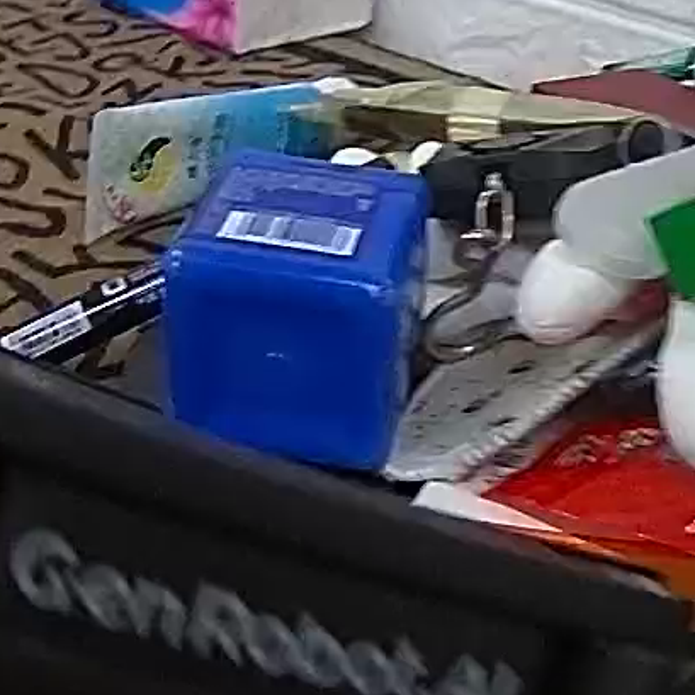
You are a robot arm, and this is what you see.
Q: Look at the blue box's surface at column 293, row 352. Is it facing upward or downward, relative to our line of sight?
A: Down.
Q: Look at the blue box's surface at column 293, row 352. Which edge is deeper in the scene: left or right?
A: Left.
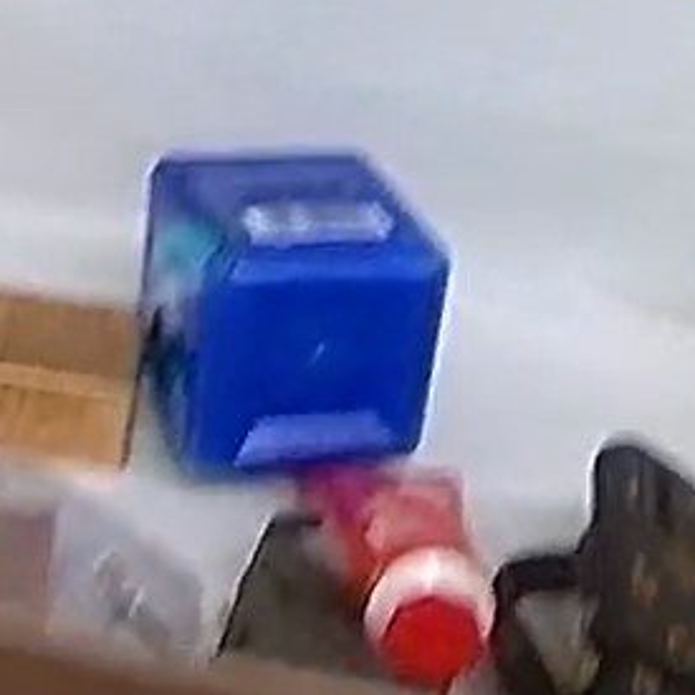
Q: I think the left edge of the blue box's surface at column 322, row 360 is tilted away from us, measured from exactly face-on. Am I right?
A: Nope.
